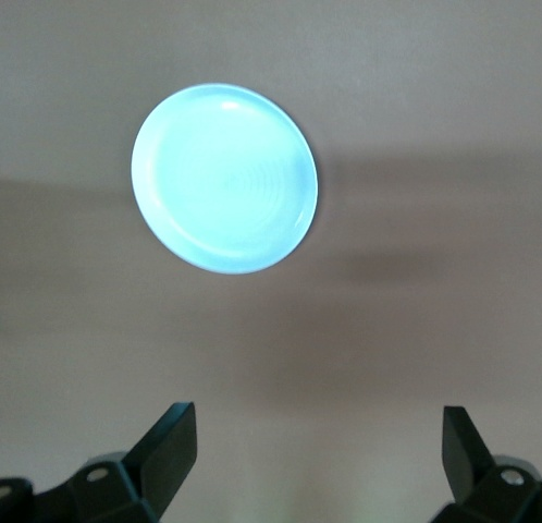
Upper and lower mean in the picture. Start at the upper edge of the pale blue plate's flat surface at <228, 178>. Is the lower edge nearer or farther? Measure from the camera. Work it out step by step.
Normal (right, down, forward): (-0.22, 0.35, -0.91)
Result: Farther.
